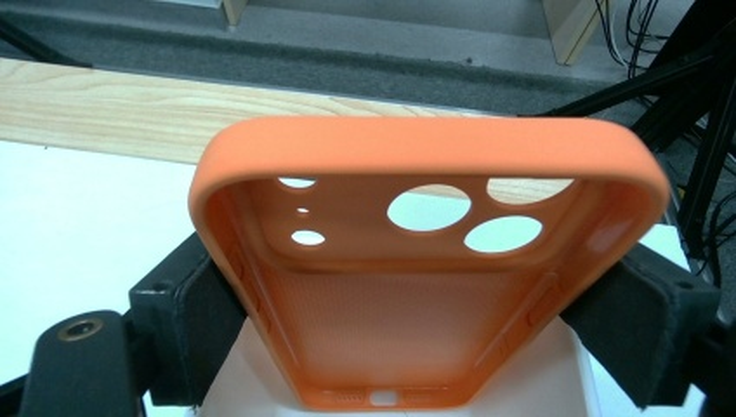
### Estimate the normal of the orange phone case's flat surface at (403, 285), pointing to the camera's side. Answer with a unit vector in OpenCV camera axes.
x=0.00, y=0.72, z=-0.69

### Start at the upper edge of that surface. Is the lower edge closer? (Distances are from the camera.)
No

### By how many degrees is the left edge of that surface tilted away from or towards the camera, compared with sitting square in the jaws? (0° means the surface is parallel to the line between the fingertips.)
0°

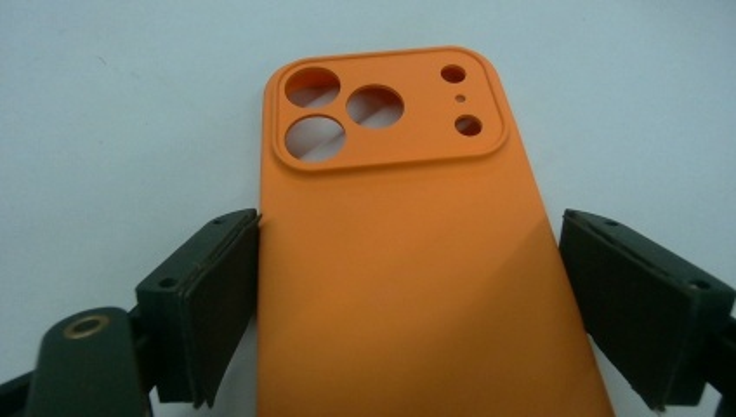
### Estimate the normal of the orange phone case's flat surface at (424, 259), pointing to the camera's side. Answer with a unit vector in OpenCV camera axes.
x=0.00, y=-0.39, z=-0.92

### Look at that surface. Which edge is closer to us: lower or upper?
The lower edge

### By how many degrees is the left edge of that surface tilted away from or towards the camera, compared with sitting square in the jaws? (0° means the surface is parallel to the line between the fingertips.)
0°

